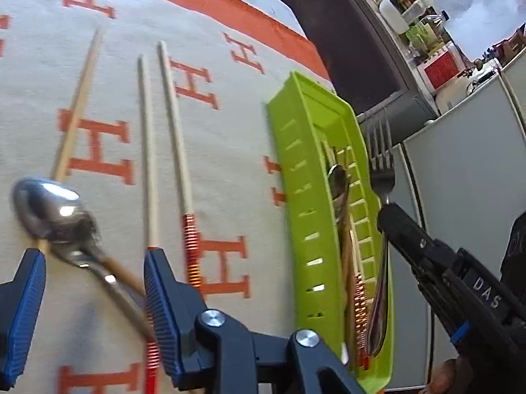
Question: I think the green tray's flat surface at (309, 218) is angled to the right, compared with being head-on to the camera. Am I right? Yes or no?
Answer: No.

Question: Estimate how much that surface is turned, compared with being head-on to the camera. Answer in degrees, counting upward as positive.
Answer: 5

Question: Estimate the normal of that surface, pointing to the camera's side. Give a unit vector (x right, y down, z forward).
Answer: x=-0.76, y=-0.11, z=-0.64

